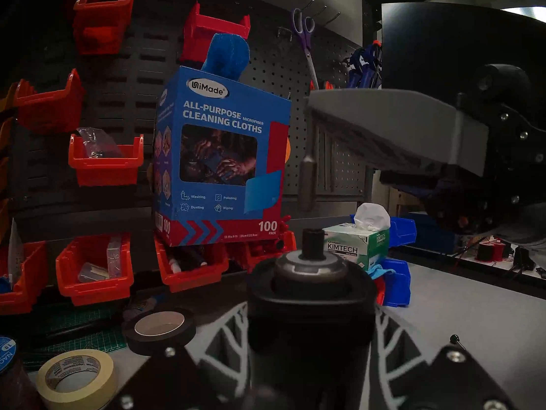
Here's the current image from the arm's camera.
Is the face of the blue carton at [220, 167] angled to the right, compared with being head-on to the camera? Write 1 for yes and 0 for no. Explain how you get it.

Normal (right, down, forward): (0.55, 0.12, -0.83)
Result: 1

